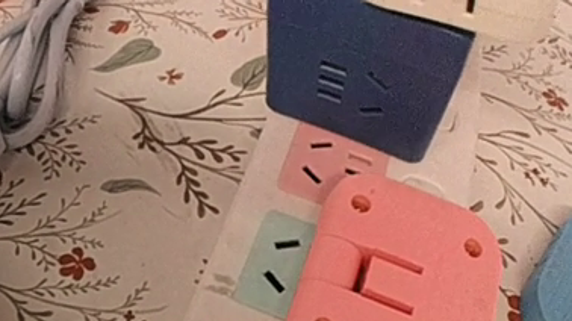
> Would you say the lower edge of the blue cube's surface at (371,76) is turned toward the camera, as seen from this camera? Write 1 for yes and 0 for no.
0
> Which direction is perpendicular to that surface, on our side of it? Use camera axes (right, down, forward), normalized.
[-0.35, 0.74, -0.57]
